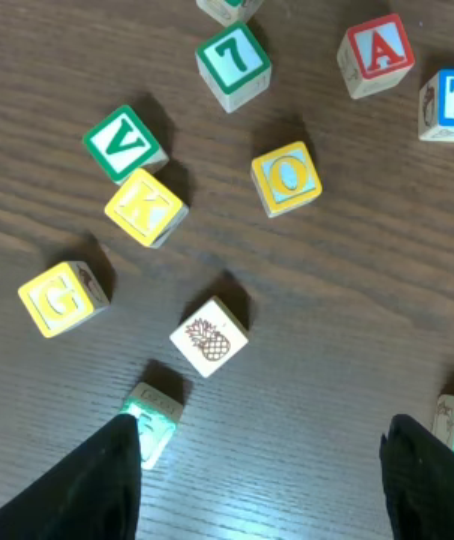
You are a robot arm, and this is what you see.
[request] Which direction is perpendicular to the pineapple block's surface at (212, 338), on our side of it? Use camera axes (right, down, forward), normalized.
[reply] (-0.04, 0.01, -1.00)
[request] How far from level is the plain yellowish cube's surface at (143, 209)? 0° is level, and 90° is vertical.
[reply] 1°
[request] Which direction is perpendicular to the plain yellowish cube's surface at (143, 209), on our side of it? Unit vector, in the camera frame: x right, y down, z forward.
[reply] (-0.02, 0.03, -1.00)
